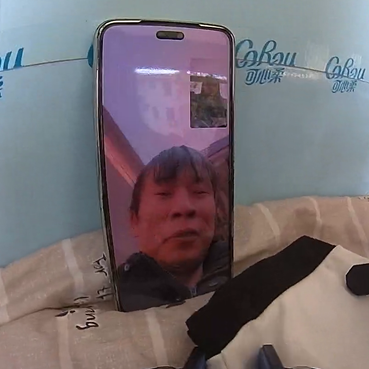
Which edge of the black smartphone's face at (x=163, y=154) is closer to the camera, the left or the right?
Left.
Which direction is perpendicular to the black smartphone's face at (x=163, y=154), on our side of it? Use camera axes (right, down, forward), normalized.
[0.37, 0.13, -0.92]
